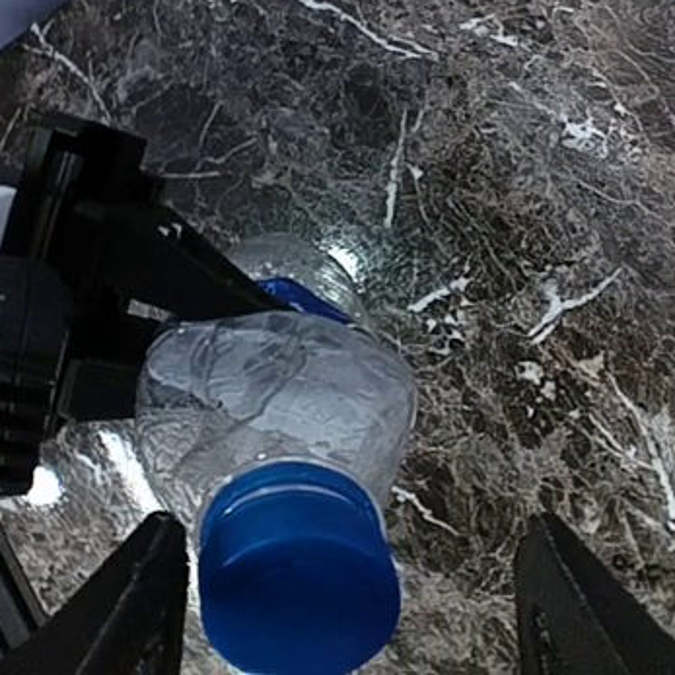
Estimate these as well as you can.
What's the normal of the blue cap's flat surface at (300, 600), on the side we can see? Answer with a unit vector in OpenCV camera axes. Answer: (0.05, 0.16, -0.99)
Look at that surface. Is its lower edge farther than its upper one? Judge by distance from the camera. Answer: Yes.
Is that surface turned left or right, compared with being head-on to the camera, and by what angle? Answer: 0 degrees.
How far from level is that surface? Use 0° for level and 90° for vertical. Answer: 27 degrees.
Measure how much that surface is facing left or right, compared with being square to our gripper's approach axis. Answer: 5 degrees right.
